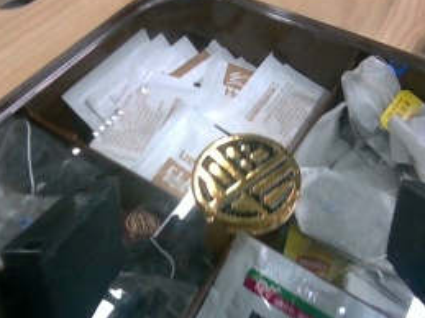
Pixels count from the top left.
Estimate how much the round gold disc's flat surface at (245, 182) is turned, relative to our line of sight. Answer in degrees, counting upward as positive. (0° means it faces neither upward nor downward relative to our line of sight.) 32
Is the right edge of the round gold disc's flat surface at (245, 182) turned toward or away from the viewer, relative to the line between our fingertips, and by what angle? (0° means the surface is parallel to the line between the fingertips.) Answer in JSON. {"direction": "toward", "degrees": 2}
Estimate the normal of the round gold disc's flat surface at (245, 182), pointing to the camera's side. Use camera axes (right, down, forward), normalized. [-0.06, -0.59, -0.81]
